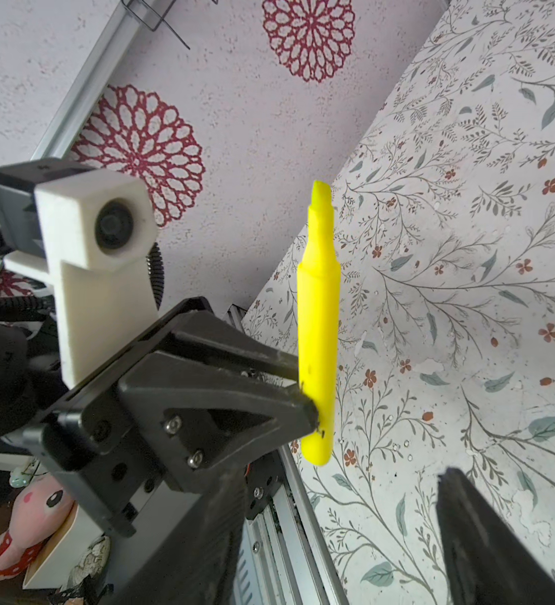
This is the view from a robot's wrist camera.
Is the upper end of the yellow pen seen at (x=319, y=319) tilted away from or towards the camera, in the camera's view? towards
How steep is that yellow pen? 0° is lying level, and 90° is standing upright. 40°
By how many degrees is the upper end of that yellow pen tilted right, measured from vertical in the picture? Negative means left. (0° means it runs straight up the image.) -1
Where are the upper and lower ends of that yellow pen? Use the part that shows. (x=318, y=181) and (x=321, y=465)
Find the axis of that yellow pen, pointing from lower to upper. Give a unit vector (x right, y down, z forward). x=-0.07, y=-0.86, z=-0.50
